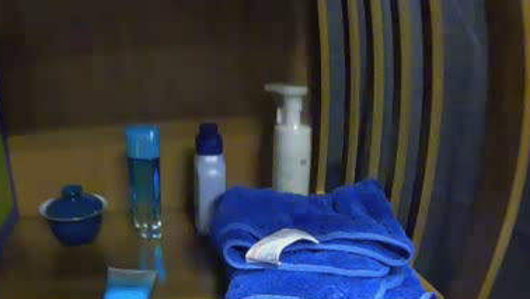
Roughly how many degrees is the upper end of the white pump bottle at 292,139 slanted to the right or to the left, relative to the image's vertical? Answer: 0°
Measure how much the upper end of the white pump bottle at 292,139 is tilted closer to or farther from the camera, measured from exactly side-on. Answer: farther from the camera by 1°
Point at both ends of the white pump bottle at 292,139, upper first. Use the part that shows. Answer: 291,84 and 290,193
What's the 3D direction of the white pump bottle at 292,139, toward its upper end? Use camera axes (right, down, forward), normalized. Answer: [0.02, -1.00, -0.01]
